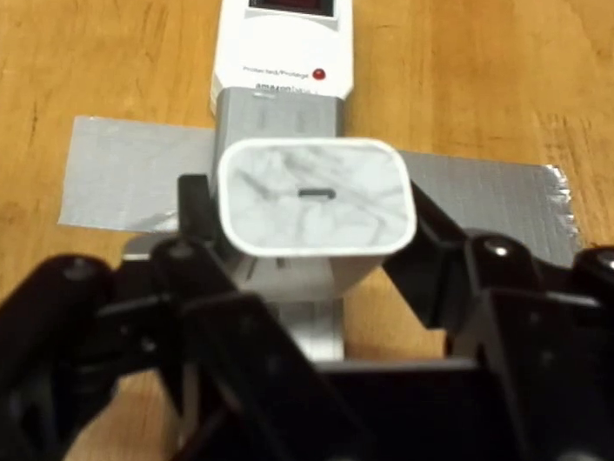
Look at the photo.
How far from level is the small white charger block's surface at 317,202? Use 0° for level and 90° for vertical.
13°

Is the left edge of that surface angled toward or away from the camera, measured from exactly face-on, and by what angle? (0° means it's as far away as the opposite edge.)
toward by 8°

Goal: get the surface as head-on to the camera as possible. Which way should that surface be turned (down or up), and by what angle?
turn it down by 17°

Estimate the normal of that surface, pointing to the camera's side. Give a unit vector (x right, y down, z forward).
x=0.13, y=-0.24, z=-0.96

